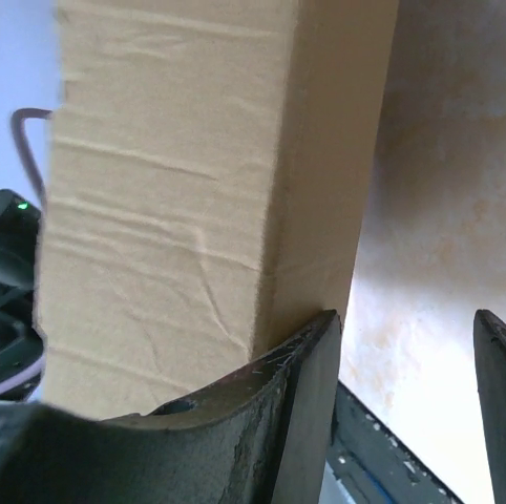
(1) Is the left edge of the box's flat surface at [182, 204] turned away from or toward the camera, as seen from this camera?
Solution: Away from the camera.
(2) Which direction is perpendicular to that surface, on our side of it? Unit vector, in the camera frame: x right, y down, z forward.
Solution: [-0.57, 0.07, -0.82]
